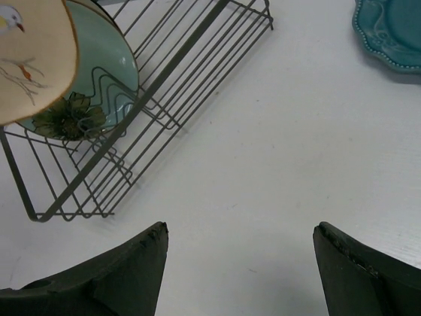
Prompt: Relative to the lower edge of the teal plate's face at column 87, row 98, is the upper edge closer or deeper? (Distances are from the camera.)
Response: Closer.

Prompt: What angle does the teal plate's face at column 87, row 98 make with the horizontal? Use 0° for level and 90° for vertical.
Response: 55 degrees.

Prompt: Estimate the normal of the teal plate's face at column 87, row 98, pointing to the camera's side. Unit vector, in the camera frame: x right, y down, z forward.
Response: (0.03, 0.36, -0.93)

